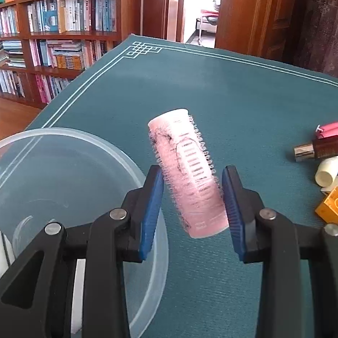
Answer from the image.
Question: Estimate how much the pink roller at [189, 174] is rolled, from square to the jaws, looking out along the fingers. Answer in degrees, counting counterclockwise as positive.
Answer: 26

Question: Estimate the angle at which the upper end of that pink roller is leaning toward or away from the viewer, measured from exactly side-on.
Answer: Away by 2 deg.

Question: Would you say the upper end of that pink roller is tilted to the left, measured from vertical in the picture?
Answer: Yes.

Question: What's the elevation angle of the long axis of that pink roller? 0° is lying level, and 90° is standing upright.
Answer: 29 deg.

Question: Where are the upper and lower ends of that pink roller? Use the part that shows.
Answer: [165, 112] and [215, 235]

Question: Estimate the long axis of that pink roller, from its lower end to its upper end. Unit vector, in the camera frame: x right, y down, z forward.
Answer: [-0.35, -0.93, 0.09]

